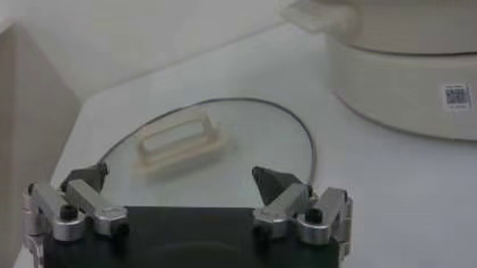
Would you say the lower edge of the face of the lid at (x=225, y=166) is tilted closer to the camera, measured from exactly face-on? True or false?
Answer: true
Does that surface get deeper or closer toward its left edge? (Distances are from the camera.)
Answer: deeper
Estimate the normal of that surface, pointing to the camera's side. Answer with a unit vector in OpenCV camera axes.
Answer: (-0.25, -0.77, -0.59)
